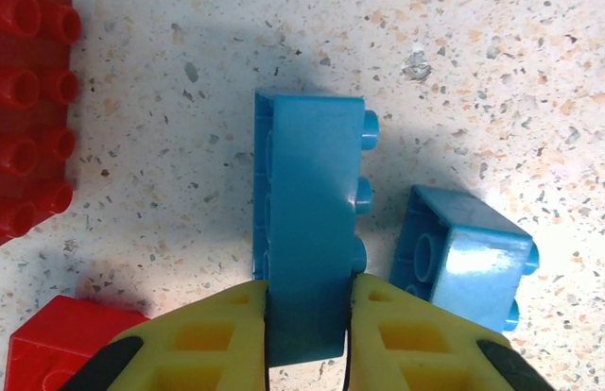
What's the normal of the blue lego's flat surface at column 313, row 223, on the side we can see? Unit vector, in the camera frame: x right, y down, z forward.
x=0.16, y=0.33, z=-0.93
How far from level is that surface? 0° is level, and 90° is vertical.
10 degrees
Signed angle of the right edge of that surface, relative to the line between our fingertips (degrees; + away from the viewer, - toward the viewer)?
11
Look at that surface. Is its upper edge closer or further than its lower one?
closer
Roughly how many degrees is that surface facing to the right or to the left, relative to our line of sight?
12 degrees right
